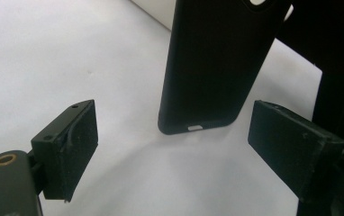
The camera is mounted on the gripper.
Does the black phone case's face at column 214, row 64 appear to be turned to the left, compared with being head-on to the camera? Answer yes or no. no
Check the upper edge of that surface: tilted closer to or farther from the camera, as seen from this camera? closer to the camera
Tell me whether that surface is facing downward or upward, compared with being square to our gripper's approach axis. downward
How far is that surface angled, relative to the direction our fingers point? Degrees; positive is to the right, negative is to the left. 16
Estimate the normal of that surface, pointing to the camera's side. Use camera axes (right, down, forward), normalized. x=0.34, y=0.58, z=-0.74
